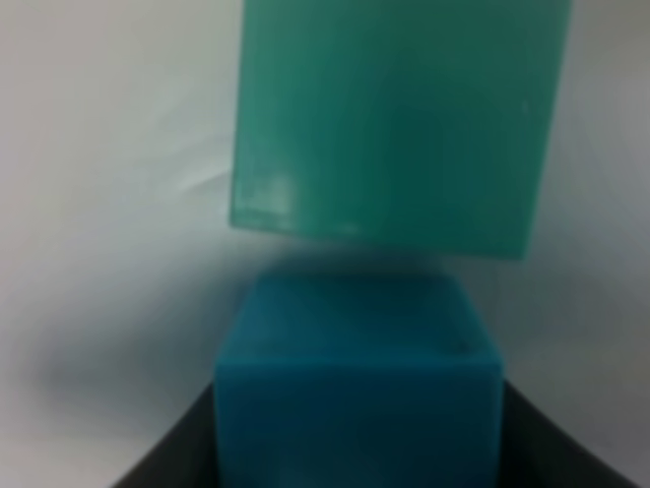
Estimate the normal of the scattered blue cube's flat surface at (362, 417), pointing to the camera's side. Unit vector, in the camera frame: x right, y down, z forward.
x=0.01, y=0.21, z=-0.98

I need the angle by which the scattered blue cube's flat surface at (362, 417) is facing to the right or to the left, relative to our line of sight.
4 degrees right

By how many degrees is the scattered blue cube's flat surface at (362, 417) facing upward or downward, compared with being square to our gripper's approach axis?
10 degrees up

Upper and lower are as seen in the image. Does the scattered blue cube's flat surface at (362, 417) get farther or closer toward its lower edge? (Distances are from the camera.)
farther

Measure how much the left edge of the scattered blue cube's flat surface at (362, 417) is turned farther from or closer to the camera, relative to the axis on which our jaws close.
1 degree farther

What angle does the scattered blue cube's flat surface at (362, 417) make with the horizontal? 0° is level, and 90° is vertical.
4 degrees

